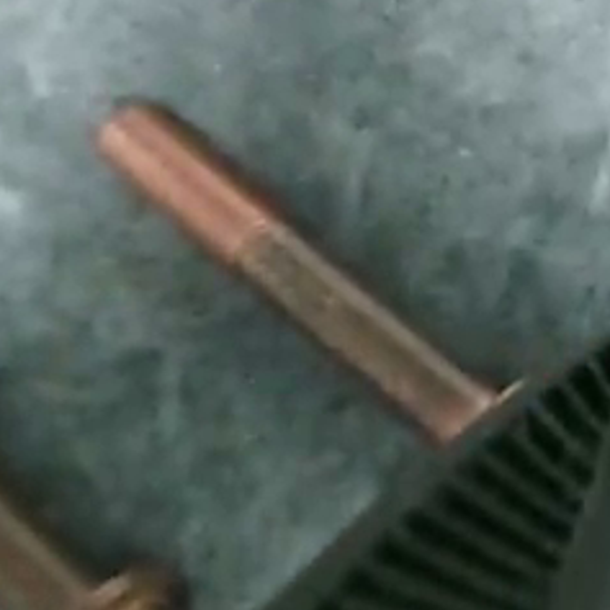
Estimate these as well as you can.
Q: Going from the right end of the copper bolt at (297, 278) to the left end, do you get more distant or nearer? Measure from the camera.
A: more distant
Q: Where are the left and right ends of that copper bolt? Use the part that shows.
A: (112, 113) and (467, 430)
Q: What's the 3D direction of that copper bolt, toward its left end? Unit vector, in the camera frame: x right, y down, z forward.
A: (-0.66, -0.64, 0.39)
